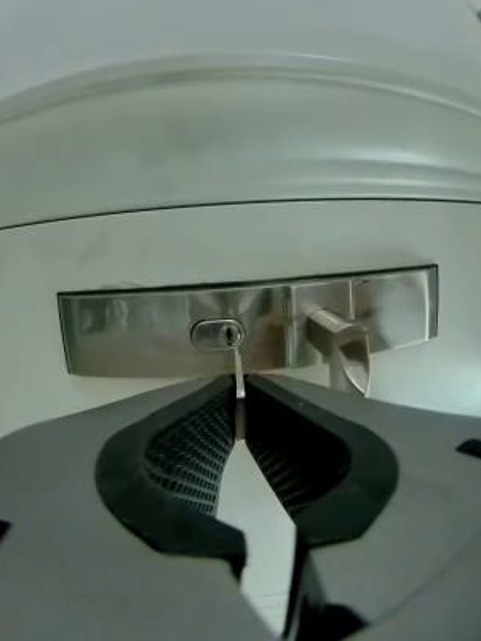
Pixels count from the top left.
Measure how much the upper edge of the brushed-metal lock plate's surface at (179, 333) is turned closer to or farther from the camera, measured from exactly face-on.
20° closer
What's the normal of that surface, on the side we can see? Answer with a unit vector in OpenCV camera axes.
[0.06, 0.30, -0.95]
